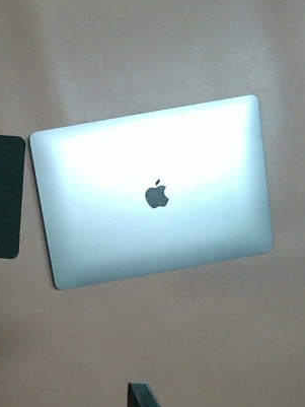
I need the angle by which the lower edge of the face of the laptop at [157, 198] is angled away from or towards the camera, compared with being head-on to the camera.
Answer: 0 degrees
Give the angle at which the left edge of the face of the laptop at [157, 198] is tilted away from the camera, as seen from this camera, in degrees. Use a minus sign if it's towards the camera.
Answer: -18
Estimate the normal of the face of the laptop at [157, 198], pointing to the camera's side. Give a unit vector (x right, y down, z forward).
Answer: [0.30, 0.01, -0.95]
